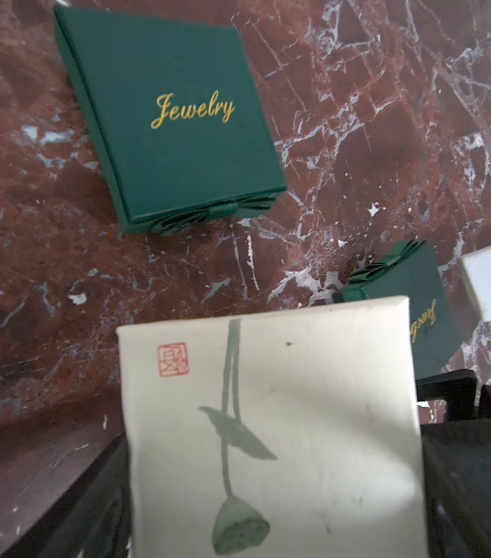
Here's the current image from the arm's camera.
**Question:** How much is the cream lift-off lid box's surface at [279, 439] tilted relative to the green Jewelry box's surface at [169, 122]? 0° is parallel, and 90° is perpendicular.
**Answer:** 36 degrees.

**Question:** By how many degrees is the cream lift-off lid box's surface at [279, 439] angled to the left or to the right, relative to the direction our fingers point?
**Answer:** To the left by 2 degrees.

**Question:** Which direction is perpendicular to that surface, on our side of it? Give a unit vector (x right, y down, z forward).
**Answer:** x=-0.16, y=-0.07, z=-0.98

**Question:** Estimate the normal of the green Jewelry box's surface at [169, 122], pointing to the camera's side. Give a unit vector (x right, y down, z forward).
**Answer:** x=0.44, y=-0.12, z=-0.89

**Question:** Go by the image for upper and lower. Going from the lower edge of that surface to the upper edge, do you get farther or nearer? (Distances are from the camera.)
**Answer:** Farther.

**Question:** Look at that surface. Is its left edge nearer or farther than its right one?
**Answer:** Nearer.

